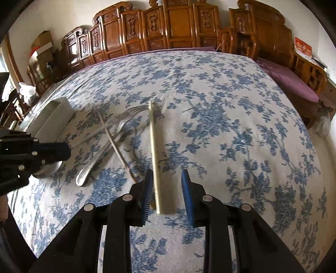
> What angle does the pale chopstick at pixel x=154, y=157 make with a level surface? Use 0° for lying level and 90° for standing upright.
0°
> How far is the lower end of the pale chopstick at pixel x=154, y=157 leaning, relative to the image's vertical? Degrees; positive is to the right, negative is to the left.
5
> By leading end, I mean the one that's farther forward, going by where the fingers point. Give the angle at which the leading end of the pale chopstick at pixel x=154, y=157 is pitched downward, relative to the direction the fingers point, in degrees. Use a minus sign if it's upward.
-38
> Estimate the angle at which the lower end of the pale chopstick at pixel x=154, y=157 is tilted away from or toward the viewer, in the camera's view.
39° toward
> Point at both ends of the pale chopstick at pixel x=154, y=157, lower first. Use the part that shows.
x=160, y=213 and x=150, y=100
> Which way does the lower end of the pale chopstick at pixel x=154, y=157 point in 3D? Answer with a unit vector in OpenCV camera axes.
(0.13, 0.76, -0.64)
